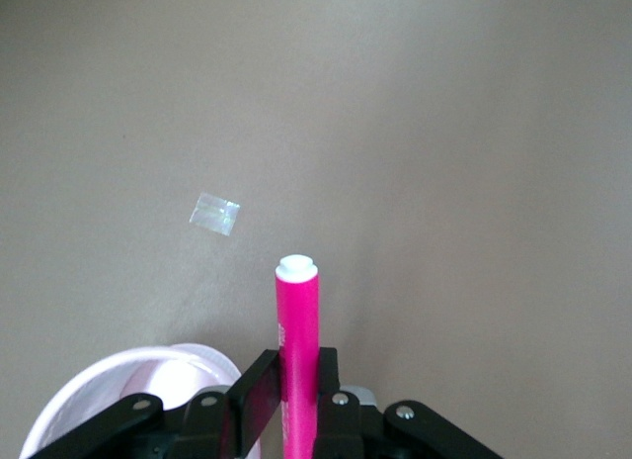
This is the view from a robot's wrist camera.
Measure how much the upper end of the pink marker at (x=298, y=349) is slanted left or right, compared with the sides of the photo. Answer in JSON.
{"direction": "left", "degrees": 2}
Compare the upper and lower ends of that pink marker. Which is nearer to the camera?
the upper end
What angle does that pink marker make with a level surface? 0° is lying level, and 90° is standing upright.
32°
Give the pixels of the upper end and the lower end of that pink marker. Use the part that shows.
(x=296, y=255) and (x=302, y=458)
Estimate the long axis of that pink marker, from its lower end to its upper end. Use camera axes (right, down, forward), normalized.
x=-0.01, y=-0.95, z=-0.32
